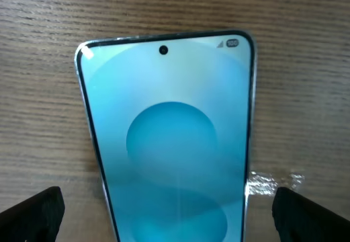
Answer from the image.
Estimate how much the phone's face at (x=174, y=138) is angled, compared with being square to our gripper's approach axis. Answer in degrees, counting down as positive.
-6

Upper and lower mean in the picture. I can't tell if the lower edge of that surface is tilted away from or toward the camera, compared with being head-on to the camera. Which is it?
away

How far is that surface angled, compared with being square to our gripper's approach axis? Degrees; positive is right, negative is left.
1

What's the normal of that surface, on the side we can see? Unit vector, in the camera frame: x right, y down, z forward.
[0.03, 0.34, -0.94]

